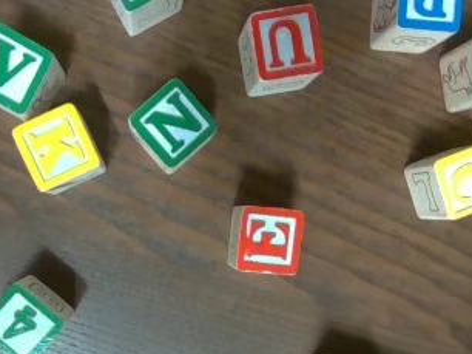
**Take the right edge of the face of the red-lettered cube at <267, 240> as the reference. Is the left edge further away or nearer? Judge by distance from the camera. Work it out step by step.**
Normal (right, down, forward): [0.14, -0.09, -0.99]
Result: Nearer

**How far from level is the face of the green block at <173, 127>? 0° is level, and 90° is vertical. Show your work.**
Normal (right, down, forward): [0.17, -0.08, -0.98]
Up: [0.16, -0.08, -0.98]
Result: 1°

